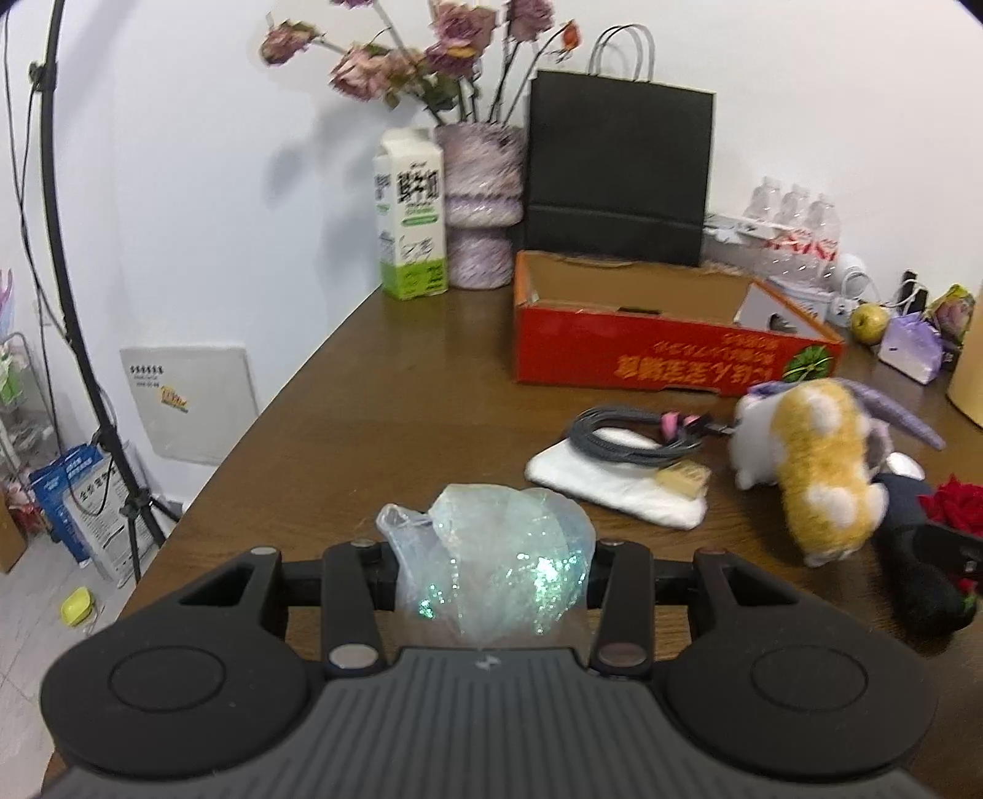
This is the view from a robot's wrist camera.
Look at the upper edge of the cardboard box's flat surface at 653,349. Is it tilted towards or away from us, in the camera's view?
Towards.
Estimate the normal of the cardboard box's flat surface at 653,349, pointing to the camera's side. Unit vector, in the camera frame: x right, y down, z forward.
[-0.07, 0.54, -0.84]
